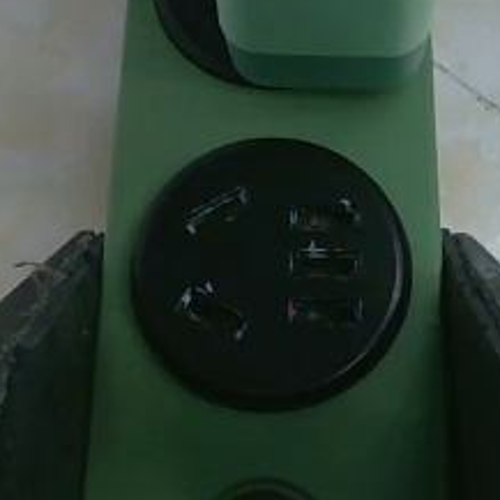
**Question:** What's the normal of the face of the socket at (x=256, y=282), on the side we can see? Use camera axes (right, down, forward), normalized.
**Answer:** [-0.05, -0.31, -0.95]

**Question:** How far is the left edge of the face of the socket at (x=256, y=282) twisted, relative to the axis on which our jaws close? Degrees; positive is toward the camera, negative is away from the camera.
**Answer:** -2

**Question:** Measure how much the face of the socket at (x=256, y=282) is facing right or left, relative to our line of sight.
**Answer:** left by 3°

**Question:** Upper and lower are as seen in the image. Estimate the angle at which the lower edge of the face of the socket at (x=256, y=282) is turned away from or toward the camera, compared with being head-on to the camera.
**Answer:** toward by 16°

